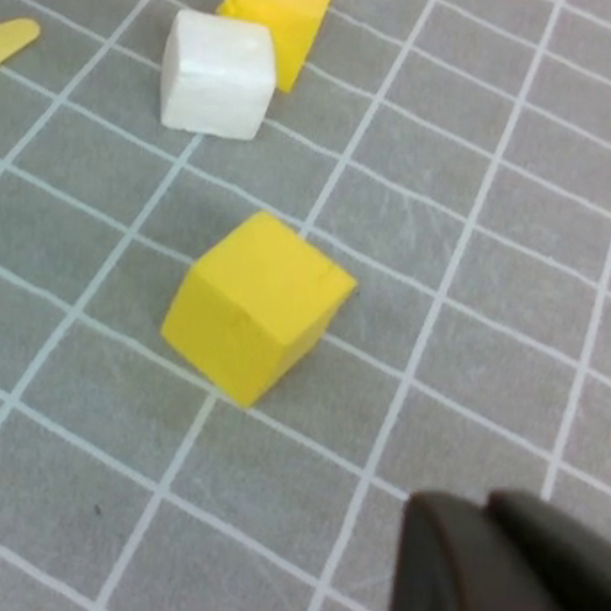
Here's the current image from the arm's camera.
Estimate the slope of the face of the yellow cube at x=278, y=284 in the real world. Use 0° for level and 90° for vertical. 2 degrees
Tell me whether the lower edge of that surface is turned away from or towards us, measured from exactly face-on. towards
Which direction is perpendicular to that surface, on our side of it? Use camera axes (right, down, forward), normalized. (0.34, -0.55, -0.76)
